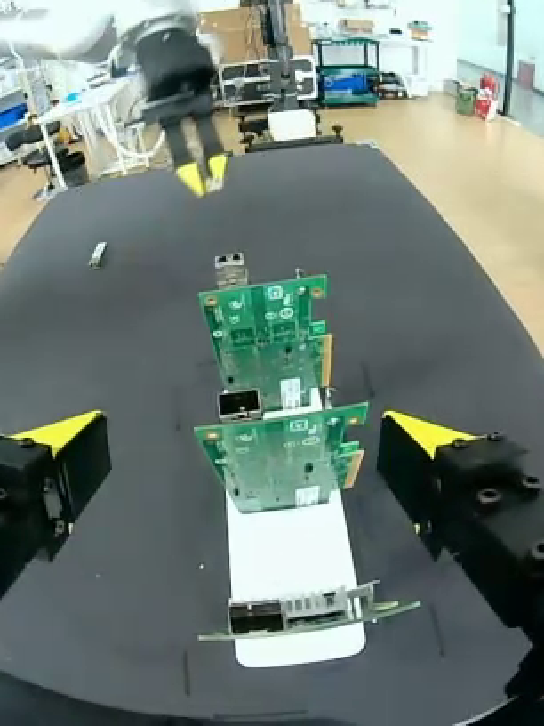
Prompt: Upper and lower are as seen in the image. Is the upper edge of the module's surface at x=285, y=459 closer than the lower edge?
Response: Yes

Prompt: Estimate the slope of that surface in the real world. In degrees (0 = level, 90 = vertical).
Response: 90 degrees

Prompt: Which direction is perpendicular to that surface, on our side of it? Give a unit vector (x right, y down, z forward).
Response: [0.10, 0.79, -0.61]

